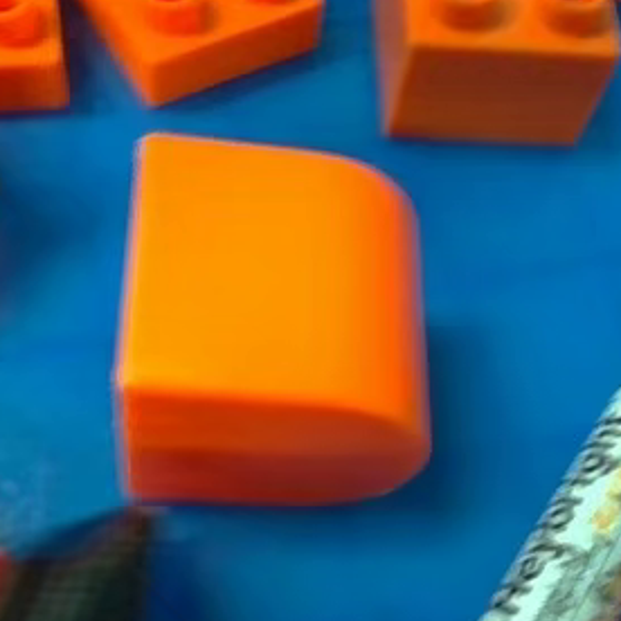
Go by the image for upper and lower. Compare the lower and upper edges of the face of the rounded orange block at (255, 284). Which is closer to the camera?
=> lower
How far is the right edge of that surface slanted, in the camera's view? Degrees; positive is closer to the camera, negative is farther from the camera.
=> -8
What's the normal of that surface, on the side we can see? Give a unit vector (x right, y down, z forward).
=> [0.17, -0.53, -0.83]
